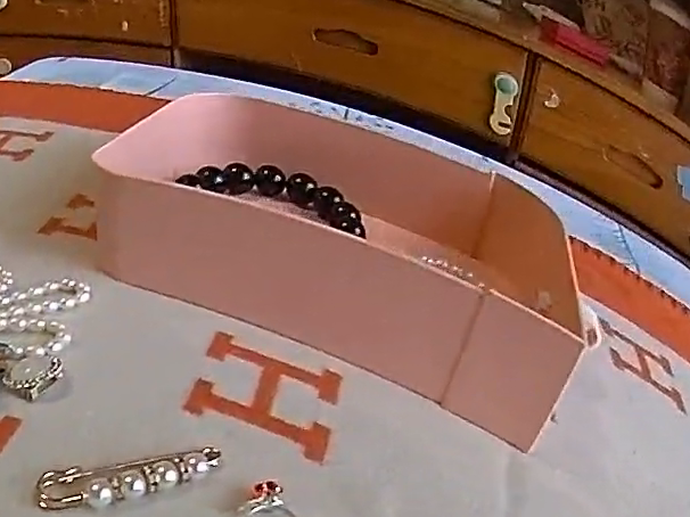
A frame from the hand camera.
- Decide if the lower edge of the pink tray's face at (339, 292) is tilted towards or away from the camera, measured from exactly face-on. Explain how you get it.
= Normal (right, down, forward): x=-0.22, y=0.41, z=-0.88
Result: away from the camera
